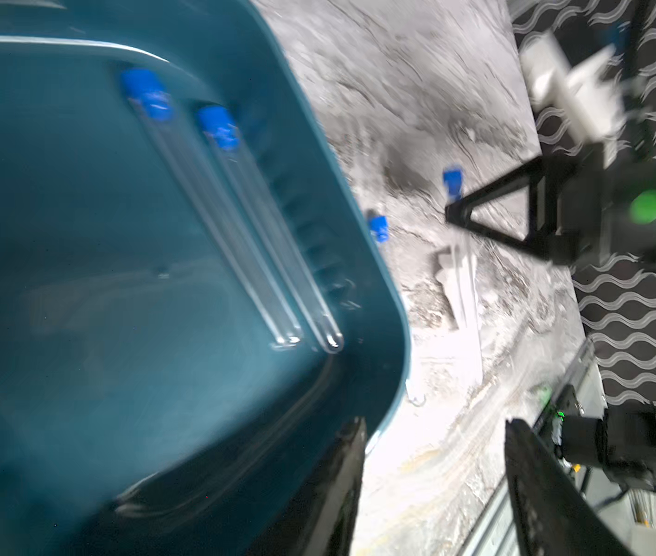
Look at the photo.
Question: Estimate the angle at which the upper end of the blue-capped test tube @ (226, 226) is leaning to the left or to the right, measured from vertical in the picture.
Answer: to the left by 30°

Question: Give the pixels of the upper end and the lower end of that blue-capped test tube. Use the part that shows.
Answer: (136, 67) and (294, 345)

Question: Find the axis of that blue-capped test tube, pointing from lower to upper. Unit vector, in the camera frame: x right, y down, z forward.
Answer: x=-0.46, y=-0.88, z=-0.14

